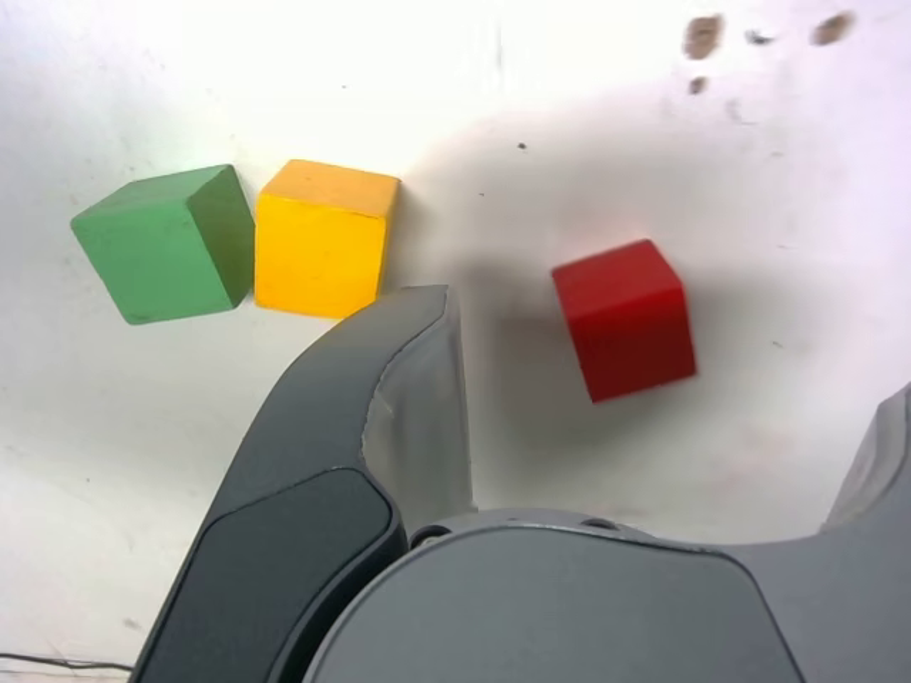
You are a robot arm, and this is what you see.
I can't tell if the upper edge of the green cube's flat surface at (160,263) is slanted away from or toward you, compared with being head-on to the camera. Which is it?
toward
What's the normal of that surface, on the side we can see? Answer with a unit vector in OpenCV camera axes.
[0.00, 0.54, -0.84]
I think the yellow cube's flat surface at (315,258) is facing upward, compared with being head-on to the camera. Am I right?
no
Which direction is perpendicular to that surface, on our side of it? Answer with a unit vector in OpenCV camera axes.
[0.00, 0.54, -0.84]
